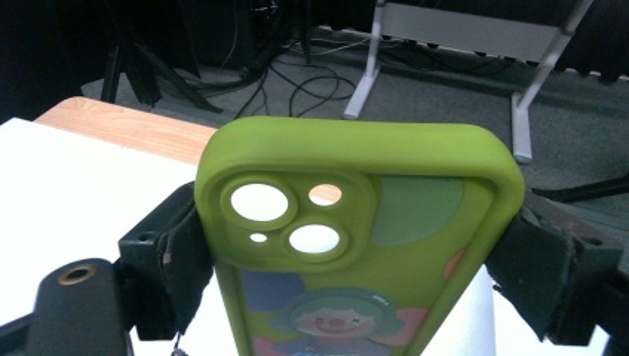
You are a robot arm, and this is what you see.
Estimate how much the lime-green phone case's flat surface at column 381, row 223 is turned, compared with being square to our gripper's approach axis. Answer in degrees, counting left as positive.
0
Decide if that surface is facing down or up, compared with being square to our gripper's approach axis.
down
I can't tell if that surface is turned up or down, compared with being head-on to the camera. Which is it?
down
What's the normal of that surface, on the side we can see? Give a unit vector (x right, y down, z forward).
(0.01, 0.61, -0.79)
